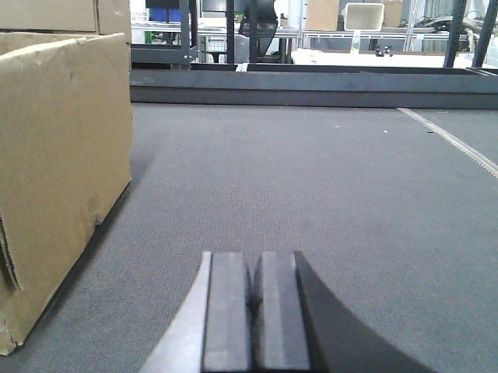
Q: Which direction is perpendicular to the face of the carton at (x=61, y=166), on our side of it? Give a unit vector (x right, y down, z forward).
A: x=1.00, y=0.07, z=0.04
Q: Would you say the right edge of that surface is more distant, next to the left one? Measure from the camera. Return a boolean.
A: True
